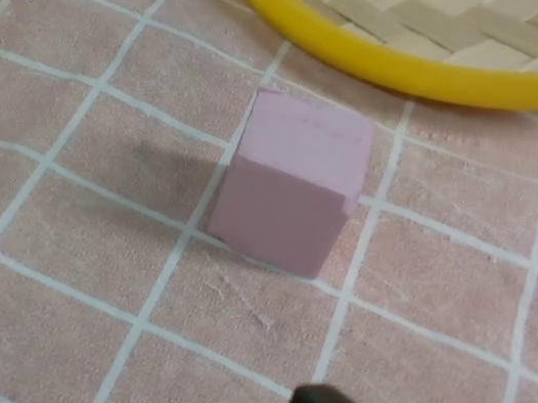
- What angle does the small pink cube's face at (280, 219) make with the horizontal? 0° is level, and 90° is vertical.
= 89 degrees
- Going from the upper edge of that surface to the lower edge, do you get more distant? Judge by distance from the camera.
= yes
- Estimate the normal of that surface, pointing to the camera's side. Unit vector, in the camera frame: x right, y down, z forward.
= [-0.24, 0.63, -0.74]
